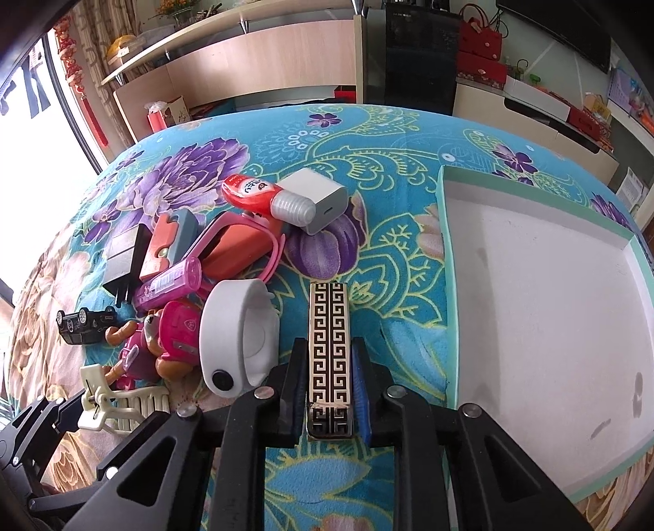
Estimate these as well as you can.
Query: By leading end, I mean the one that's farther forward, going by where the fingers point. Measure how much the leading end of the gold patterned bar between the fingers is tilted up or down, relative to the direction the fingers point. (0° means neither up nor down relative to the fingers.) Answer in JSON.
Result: {"direction": "up", "degrees": 42}
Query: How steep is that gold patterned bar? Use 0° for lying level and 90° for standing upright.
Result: 2°
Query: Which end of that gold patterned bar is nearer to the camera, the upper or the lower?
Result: lower
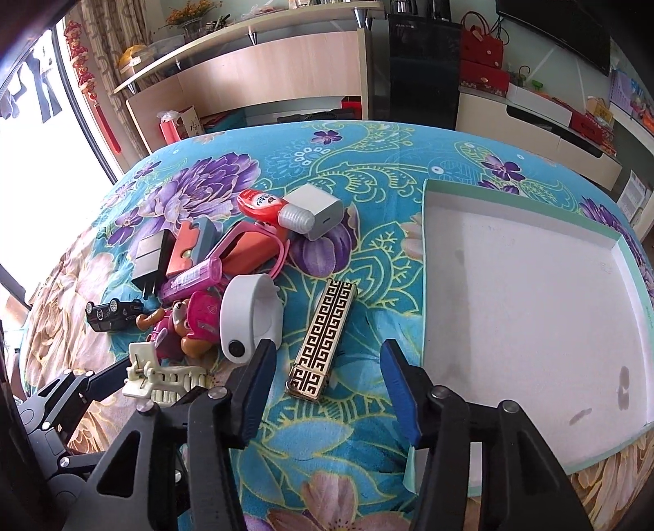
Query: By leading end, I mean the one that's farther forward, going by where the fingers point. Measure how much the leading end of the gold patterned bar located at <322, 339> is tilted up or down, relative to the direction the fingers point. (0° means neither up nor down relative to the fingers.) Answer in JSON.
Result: {"direction": "up", "degrees": 40}
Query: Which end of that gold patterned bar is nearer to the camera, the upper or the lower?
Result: lower
